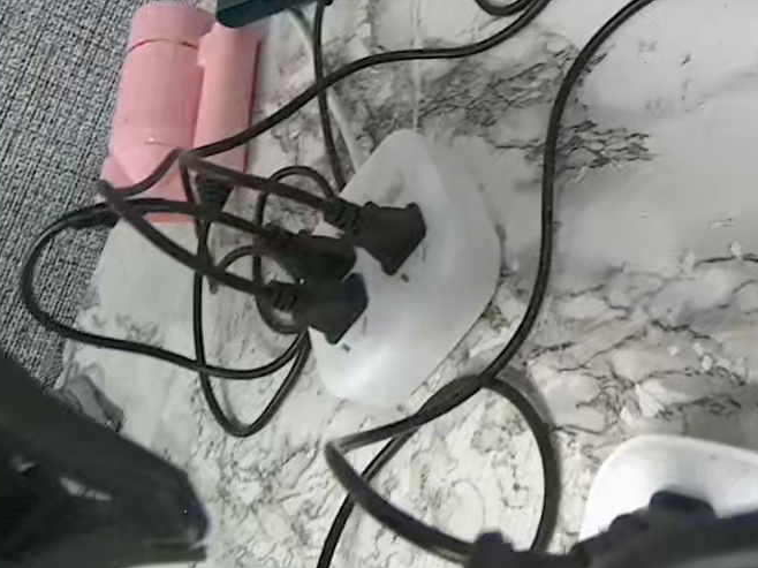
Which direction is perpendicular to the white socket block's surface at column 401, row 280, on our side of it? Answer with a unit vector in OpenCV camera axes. x=-0.78, y=-0.24, z=-0.58
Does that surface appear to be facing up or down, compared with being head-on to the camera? up
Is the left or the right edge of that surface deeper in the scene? left
